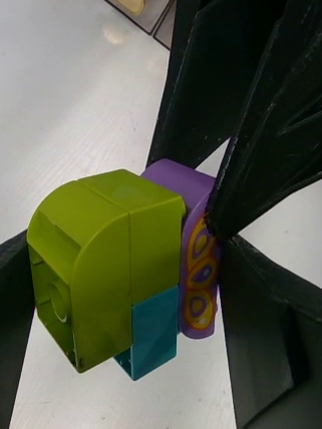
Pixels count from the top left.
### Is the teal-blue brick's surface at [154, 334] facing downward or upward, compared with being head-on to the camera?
down

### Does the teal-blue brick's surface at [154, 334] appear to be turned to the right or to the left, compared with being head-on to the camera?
right

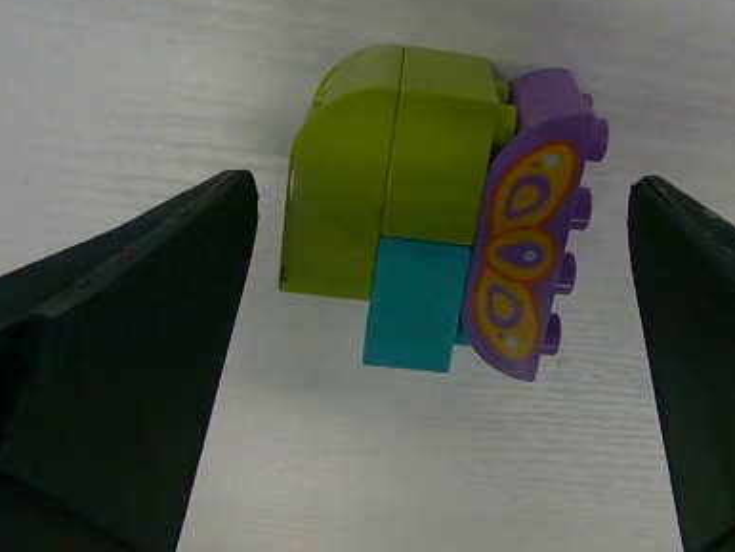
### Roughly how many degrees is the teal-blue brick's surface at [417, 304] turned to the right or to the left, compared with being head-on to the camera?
left by 1°

